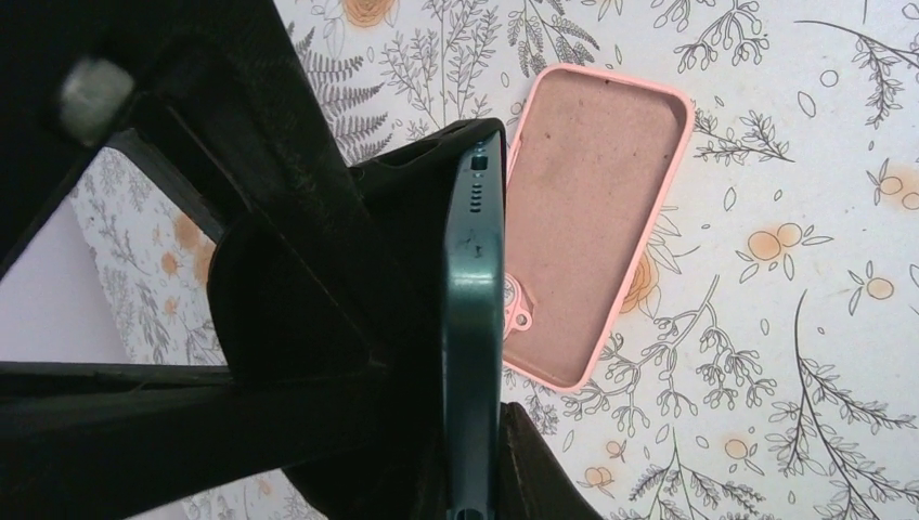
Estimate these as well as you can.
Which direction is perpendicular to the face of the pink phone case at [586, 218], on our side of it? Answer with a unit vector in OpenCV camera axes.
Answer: (-0.46, 0.10, -0.88)
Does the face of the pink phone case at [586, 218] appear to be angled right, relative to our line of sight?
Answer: No
